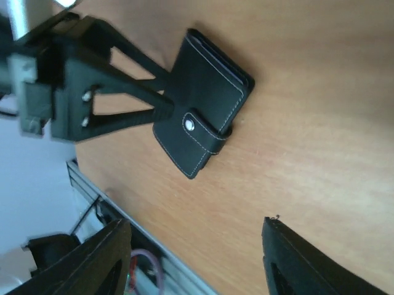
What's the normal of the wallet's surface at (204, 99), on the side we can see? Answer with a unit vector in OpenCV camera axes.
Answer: [-0.72, 0.21, -0.66]
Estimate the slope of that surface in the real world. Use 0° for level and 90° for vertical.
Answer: 3 degrees
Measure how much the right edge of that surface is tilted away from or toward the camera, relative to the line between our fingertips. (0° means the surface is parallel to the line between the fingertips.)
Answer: Toward by 46 degrees
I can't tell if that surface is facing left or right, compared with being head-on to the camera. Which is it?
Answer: Left
